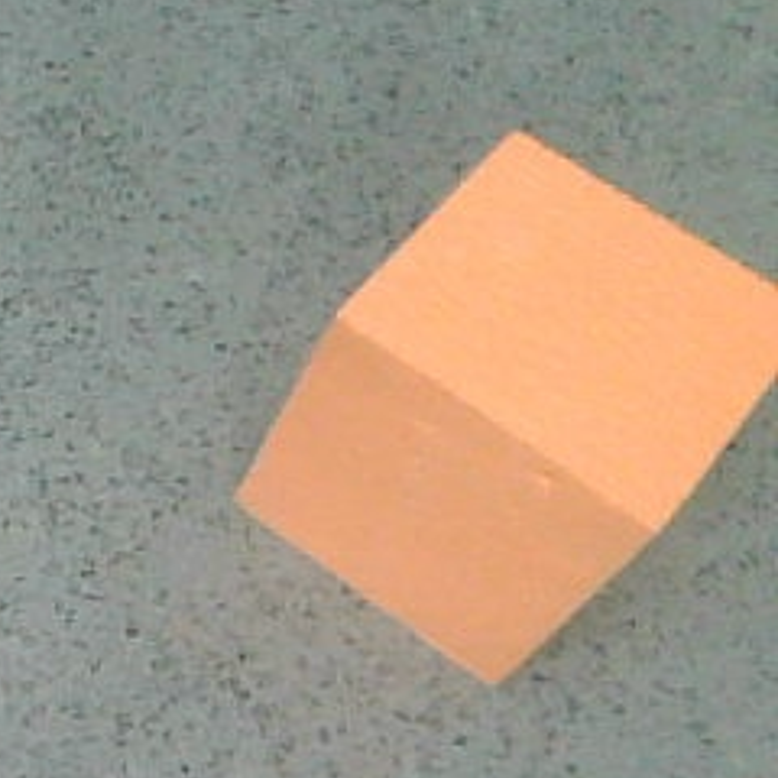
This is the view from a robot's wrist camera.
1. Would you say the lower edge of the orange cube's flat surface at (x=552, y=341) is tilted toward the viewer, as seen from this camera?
Yes.
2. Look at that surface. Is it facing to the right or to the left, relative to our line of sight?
Right.
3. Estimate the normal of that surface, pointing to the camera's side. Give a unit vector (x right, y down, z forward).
[0.33, -0.56, -0.76]
